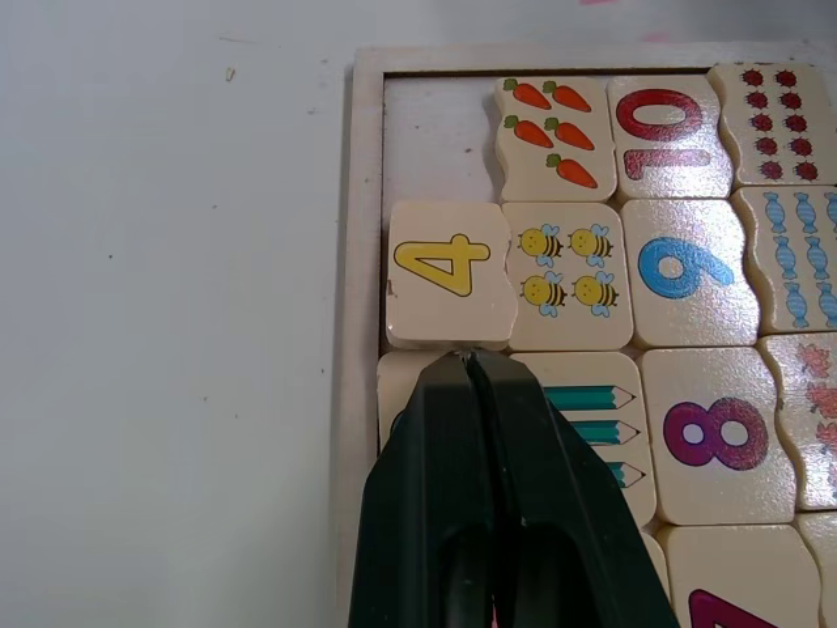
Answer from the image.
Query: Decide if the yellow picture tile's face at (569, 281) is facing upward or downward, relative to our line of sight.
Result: up
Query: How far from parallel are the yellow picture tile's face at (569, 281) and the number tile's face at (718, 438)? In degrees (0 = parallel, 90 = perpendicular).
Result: 2°
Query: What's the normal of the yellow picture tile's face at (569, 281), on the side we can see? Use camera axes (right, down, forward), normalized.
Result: [-0.03, -0.31, -0.95]
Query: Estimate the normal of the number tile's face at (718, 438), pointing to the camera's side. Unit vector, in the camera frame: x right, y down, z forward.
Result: [0.00, -0.30, -0.96]
